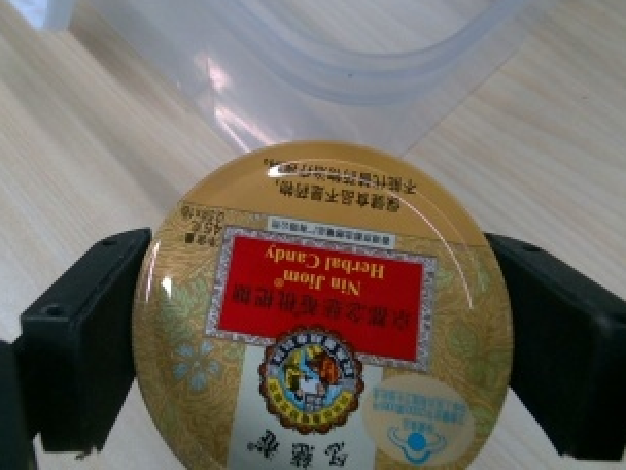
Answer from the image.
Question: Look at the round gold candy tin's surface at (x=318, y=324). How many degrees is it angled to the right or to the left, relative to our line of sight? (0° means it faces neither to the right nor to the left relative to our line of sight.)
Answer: 5 deg right

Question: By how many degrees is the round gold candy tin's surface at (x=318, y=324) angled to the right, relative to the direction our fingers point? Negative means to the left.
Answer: -2

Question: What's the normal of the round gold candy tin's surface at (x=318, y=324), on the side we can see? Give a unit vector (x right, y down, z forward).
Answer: x=0.07, y=-0.17, z=-0.98

